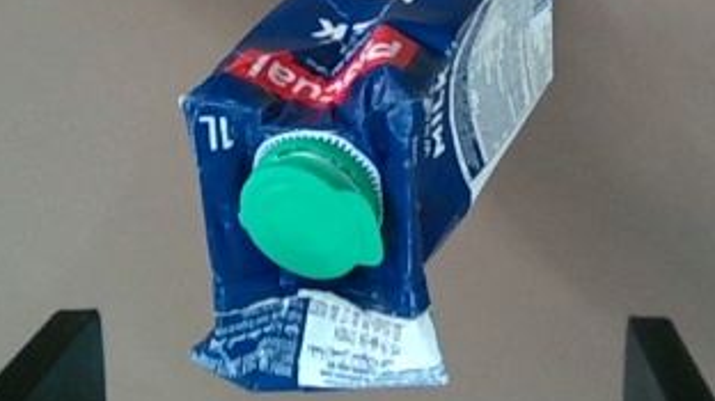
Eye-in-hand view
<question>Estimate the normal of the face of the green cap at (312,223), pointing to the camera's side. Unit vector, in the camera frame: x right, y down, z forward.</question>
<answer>x=-0.40, y=0.57, z=-0.71</answer>
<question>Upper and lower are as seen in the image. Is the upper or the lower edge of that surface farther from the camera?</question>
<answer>lower</answer>
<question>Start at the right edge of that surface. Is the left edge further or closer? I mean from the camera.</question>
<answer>further</answer>
